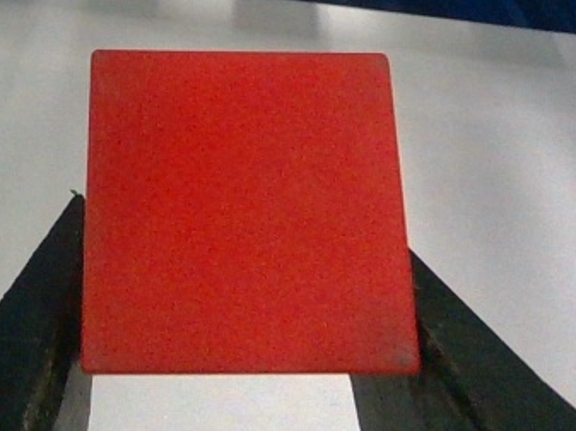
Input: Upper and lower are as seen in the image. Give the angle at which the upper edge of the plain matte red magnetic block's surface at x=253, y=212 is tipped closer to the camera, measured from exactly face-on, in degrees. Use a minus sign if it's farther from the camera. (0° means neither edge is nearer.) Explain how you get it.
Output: Normal (right, down, forward): x=0.18, y=-0.11, z=-0.98
Result: -7
